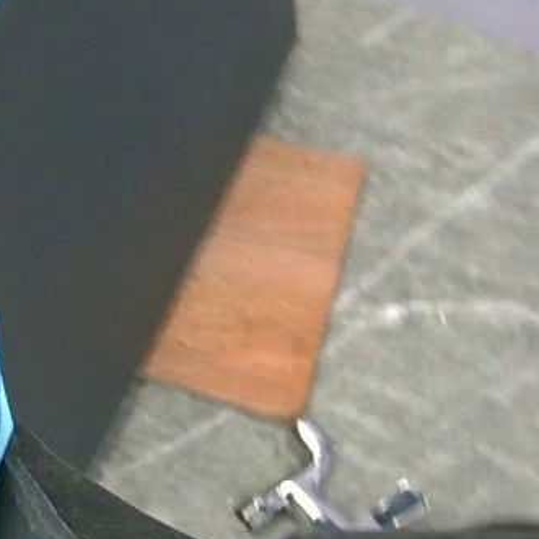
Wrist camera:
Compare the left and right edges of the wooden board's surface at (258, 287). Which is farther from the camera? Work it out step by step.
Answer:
Normal (right, down, forward): [0.27, -0.46, -0.85]
Result: The right edge
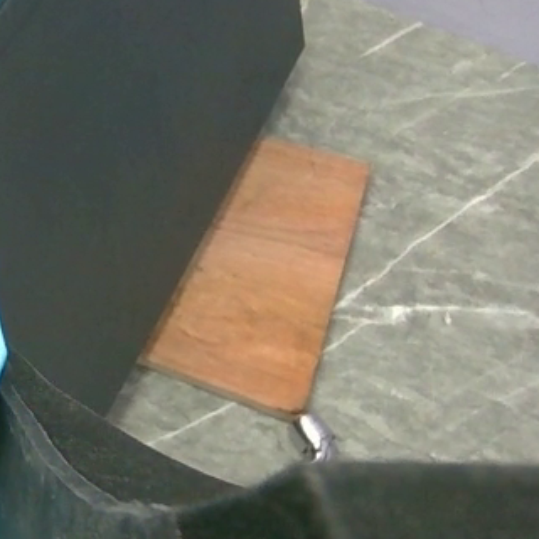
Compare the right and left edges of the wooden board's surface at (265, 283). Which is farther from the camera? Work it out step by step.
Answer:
Normal (right, down, forward): [0.25, -0.47, -0.85]
Result: The right edge
